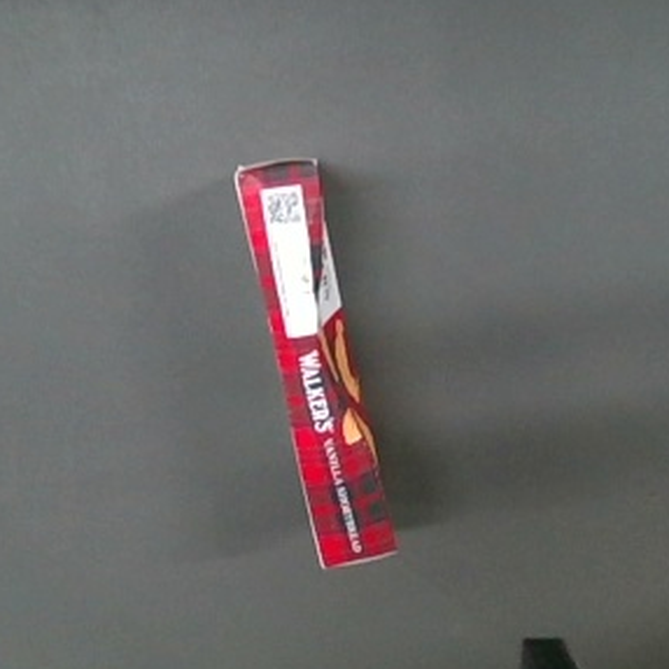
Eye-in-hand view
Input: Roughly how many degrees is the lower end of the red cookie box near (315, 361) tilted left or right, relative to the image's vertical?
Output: Right by 12°.
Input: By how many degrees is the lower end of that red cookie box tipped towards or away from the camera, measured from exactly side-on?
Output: Away by 11°.
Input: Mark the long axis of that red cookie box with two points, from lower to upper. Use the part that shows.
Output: (357, 563) and (273, 160)
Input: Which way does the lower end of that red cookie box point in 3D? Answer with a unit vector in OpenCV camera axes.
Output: [0.20, 0.97, 0.16]
